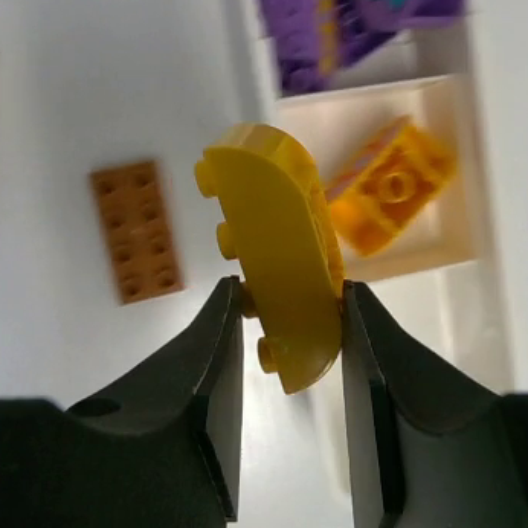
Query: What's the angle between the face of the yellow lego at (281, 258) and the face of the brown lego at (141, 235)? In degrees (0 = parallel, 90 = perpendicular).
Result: 23°.
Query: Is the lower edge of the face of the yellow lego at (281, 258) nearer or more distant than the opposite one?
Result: More distant.
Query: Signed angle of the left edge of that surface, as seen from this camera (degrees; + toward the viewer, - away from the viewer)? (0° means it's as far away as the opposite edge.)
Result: -6
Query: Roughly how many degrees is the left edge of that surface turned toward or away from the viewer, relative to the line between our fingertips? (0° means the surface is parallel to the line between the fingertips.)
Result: Away by 4°.
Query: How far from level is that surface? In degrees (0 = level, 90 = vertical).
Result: 21°.
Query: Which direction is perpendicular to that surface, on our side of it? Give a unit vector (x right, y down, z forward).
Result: x=-0.12, y=0.40, z=-0.91
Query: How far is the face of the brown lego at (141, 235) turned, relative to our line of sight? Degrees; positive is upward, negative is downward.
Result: -6
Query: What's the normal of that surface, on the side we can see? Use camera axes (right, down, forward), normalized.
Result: x=0.19, y=0.16, z=-0.97
